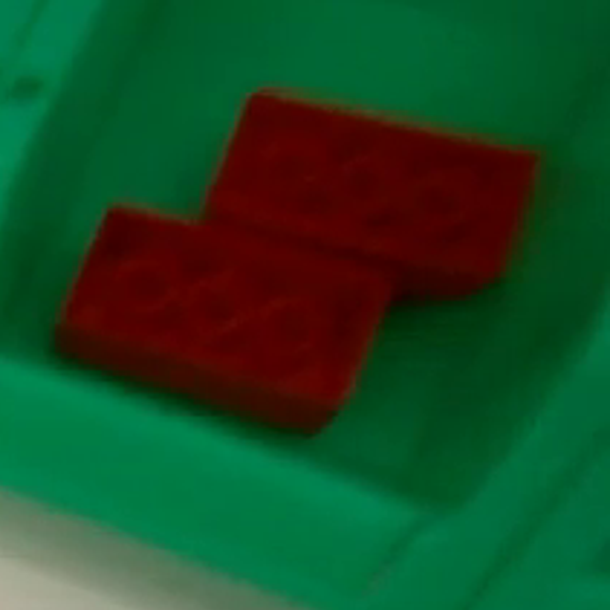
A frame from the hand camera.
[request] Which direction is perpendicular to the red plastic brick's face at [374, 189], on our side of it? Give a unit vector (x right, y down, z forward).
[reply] x=0.31, y=-0.46, z=-0.83
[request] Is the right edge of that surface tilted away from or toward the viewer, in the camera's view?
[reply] away
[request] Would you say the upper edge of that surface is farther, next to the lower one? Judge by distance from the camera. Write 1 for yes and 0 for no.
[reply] 1
